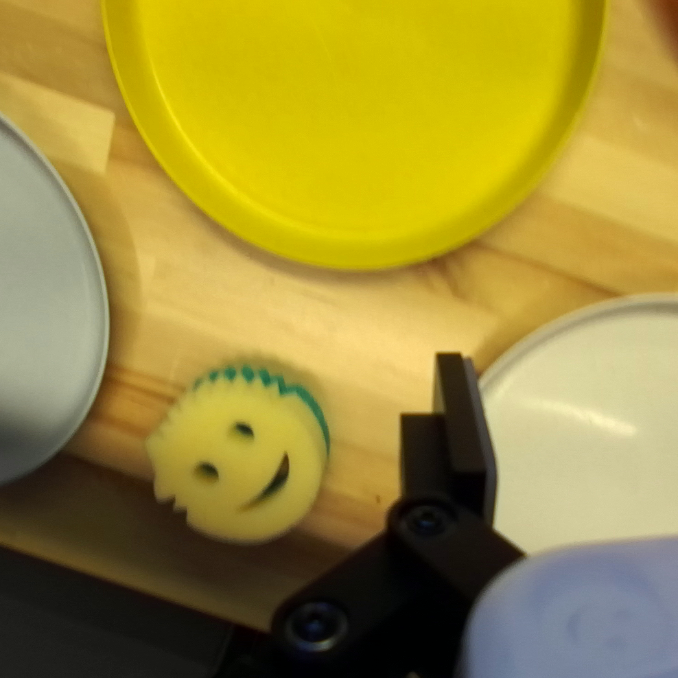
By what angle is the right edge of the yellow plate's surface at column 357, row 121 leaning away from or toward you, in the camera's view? 6° toward.
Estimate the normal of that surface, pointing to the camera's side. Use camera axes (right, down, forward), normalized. x=-0.12, y=0.25, z=-0.96
